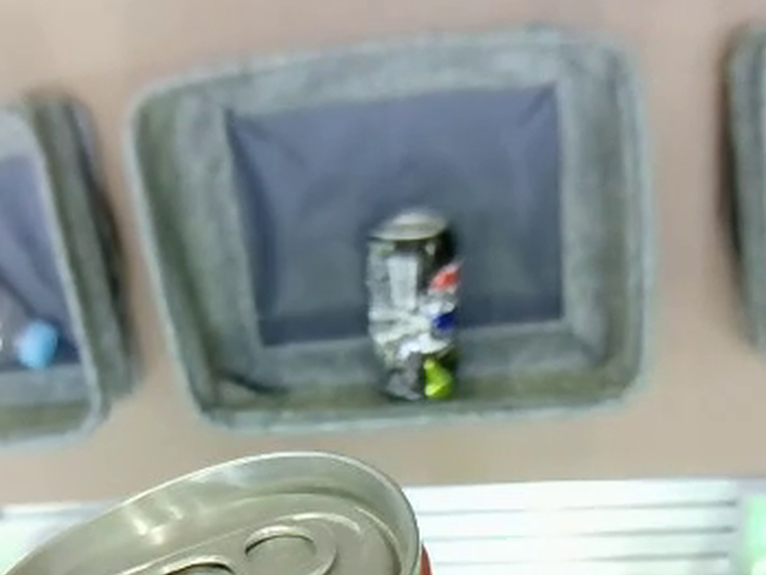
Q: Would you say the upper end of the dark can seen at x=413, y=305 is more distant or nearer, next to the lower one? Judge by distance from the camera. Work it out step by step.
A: Ends: upper x=409, y=211; lower x=417, y=399
Axis, lower to upper (right, down, forward): [-0.05, -0.93, -0.36]
Result: nearer
